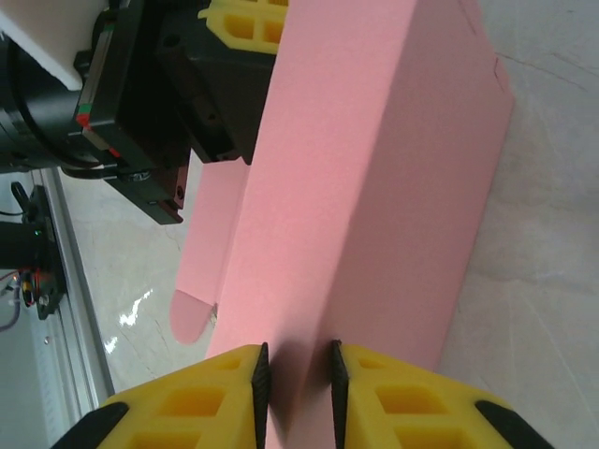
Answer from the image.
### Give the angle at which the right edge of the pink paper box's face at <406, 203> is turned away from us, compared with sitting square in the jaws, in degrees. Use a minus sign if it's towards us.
45

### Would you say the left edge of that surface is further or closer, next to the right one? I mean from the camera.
Closer.

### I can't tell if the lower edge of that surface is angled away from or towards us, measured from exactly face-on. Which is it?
Away.

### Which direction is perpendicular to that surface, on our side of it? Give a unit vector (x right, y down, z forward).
(0.72, 0.25, -0.65)

